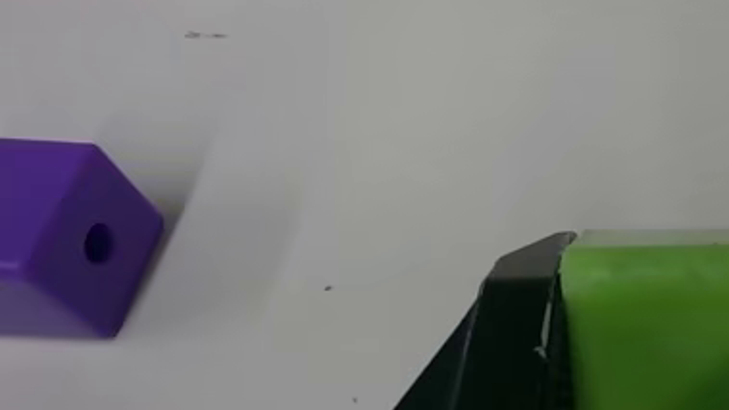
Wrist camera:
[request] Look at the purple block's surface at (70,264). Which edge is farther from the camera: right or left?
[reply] The right edge.
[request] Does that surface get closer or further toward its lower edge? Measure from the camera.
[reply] Further.
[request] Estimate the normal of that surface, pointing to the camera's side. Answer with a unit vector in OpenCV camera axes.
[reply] [0.90, 0.08, -0.43]
